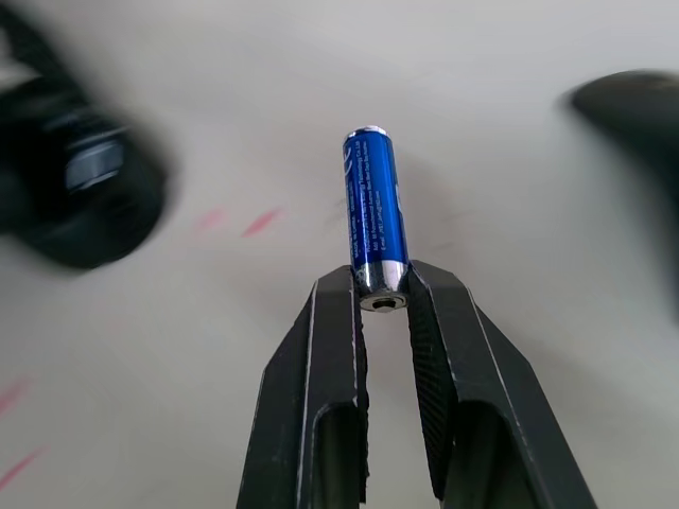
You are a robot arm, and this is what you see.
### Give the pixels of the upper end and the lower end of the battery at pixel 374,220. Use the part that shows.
364,126 and 383,311

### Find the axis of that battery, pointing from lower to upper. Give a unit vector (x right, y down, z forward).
(-0.04, -0.87, 0.50)

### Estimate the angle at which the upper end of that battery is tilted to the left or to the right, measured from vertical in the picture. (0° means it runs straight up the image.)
6° left.

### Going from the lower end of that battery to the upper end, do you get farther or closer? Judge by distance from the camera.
Farther.

